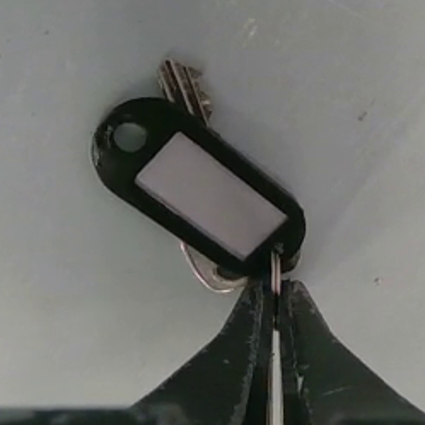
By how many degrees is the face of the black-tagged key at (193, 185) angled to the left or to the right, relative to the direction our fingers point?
To the right by 14°

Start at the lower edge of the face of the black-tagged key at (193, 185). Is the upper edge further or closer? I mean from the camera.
Closer

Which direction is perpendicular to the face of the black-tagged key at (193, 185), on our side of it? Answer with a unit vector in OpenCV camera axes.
[0.14, 0.46, -0.88]

